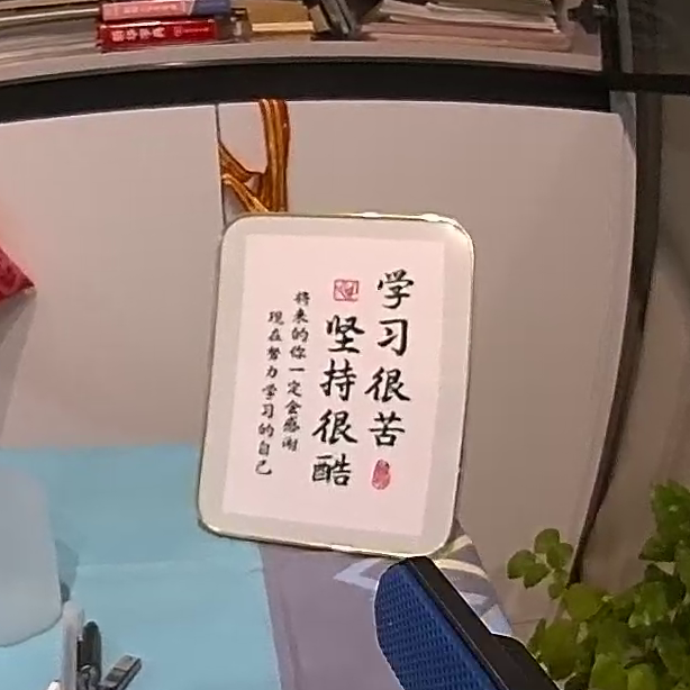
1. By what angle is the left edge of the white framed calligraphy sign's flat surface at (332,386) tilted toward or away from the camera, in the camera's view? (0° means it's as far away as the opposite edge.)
away by 6°
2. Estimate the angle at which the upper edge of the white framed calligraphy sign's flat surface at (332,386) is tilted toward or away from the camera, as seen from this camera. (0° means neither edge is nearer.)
away by 3°
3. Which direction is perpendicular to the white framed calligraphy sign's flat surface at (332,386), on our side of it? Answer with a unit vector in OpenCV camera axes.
[-0.08, -0.11, -0.99]
